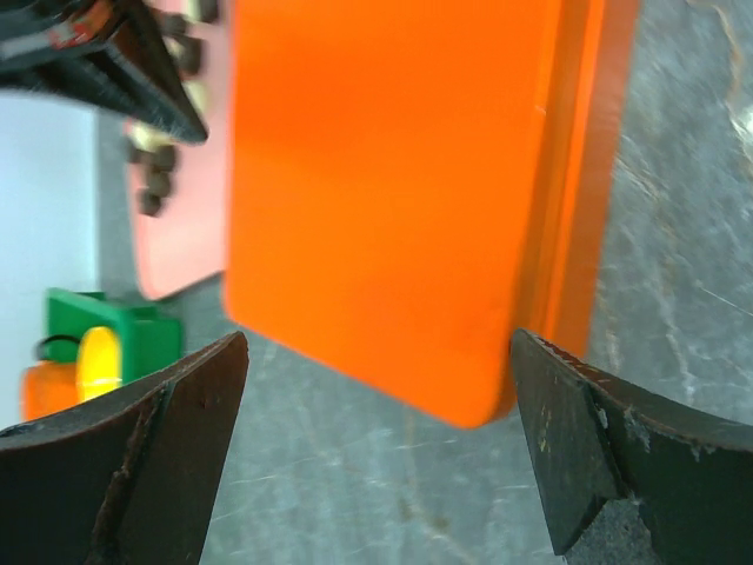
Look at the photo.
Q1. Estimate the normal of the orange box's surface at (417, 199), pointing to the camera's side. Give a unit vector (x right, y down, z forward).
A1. (-0.68, 0.02, -0.74)

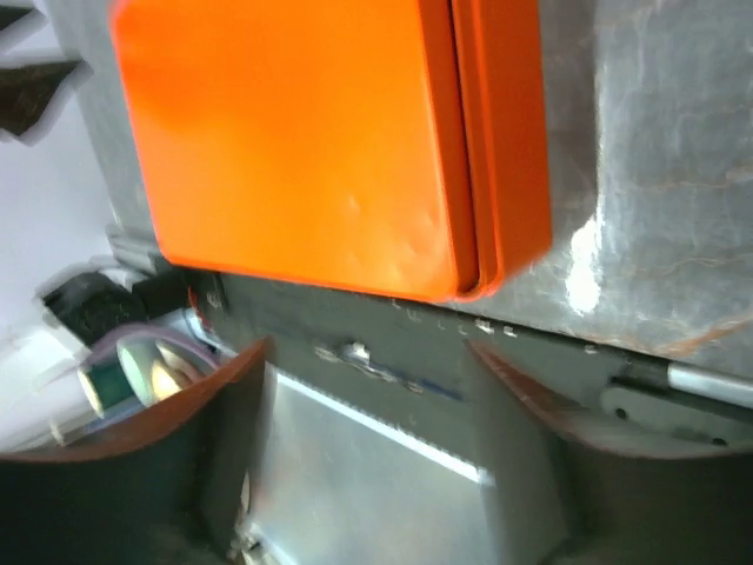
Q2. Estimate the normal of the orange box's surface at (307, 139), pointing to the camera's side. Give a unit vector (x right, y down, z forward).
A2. (-0.70, 0.32, -0.64)

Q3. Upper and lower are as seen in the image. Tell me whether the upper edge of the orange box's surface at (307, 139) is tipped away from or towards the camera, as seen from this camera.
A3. towards the camera

